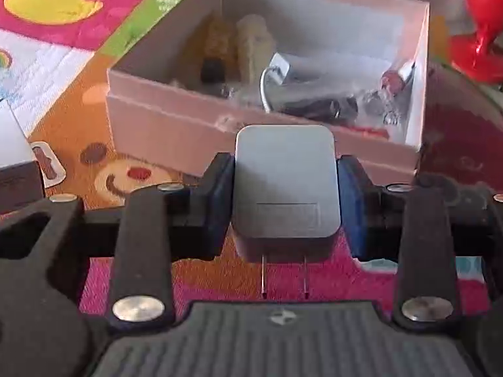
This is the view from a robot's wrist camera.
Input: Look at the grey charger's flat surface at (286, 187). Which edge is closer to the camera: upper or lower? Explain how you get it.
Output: Normal (right, down, forward): x=-0.07, y=-0.48, z=-0.88
Result: the lower edge
